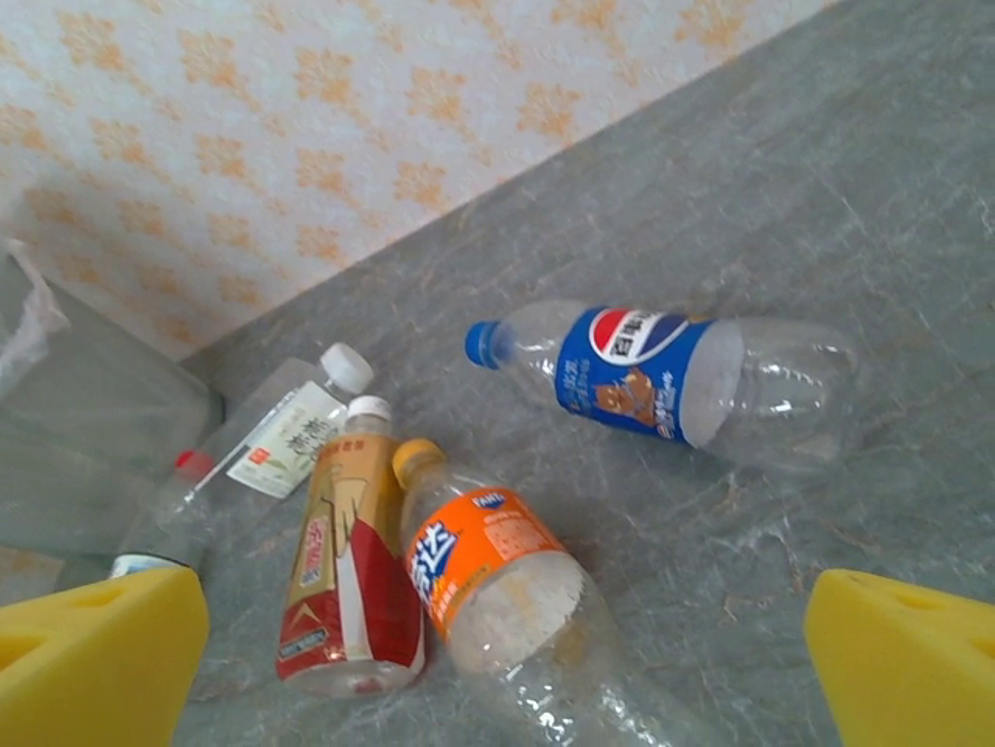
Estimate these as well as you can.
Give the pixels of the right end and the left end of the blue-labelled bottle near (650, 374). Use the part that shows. (859, 420) and (467, 333)
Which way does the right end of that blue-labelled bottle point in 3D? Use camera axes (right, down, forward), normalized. [0.68, 0.19, -0.71]
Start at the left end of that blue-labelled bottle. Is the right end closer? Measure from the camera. yes
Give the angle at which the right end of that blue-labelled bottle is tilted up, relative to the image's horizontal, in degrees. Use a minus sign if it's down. -12
